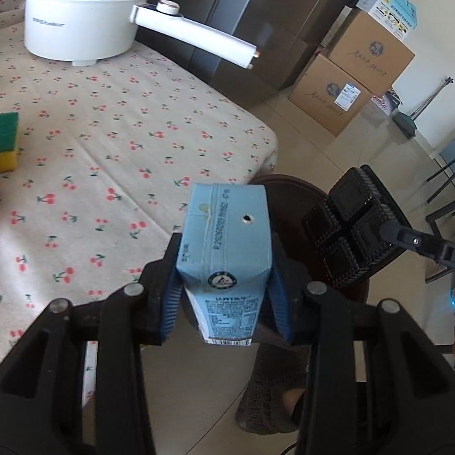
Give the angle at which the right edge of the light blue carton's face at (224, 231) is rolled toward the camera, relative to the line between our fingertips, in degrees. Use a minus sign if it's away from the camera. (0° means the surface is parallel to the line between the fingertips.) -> -1
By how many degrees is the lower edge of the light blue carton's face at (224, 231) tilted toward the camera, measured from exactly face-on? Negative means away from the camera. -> 34
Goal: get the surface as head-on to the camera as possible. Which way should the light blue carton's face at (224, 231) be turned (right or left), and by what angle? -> turn it 2° left
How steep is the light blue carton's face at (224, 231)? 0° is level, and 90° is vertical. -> 20°
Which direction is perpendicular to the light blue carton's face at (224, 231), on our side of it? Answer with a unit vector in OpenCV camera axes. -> (0.04, -0.57, -0.82)
